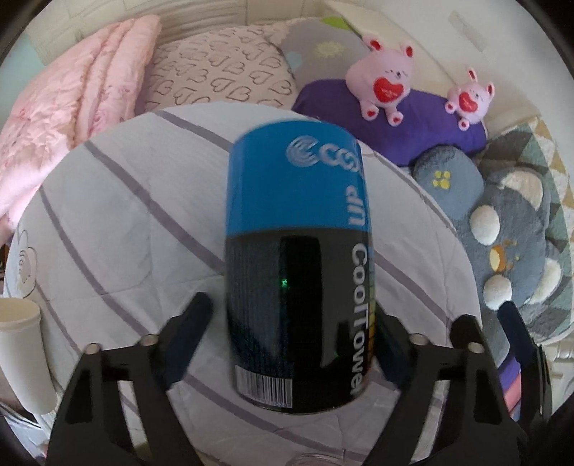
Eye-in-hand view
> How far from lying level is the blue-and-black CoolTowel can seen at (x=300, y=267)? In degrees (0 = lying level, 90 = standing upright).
3 deg
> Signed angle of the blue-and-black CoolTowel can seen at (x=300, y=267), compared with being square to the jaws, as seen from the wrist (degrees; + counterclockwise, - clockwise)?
-2
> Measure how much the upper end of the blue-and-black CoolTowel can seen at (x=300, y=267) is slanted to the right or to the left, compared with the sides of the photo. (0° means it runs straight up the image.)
2 deg right
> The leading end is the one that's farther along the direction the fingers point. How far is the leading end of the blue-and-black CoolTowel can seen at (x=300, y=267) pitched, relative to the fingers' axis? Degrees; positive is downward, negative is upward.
-66
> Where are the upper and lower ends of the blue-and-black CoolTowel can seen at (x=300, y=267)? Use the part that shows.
(x=302, y=120) and (x=292, y=413)
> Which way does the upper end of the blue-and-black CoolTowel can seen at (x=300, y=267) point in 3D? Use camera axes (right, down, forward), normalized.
[0.04, -0.99, 0.16]
